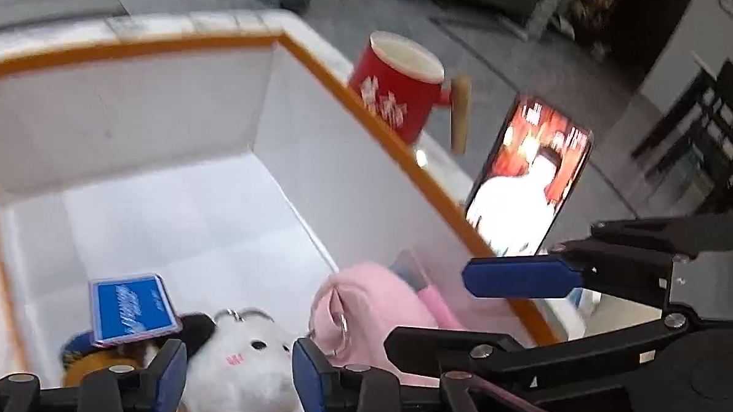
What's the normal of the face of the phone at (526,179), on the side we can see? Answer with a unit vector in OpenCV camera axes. (-0.01, 0.28, -0.96)
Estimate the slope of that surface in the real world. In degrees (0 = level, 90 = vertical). 65 deg
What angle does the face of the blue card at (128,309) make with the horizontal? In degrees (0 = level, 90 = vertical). 25 deg
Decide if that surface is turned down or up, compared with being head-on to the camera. up
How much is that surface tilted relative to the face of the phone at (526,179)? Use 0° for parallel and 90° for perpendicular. 83 deg
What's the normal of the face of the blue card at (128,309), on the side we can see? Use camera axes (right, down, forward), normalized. (0.13, -0.91, -0.40)
